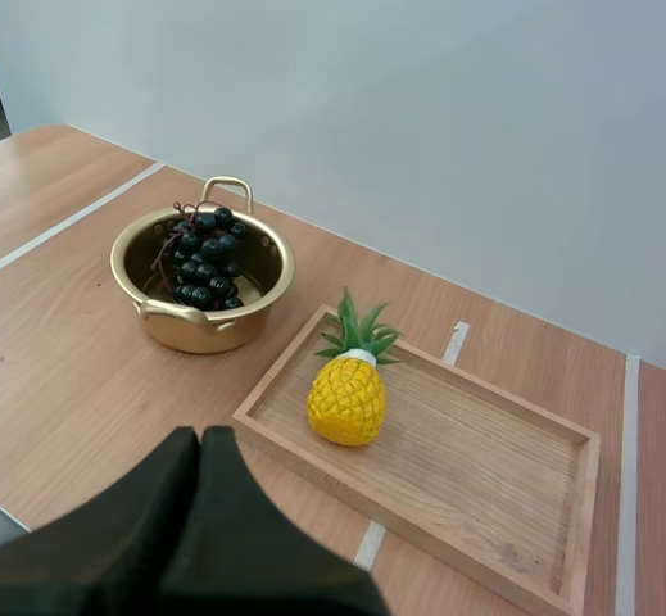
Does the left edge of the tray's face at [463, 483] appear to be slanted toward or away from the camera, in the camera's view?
Toward the camera.
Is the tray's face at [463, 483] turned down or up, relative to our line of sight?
Up.
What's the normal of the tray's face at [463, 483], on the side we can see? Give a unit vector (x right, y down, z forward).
x=0.19, y=-0.71, z=-0.68
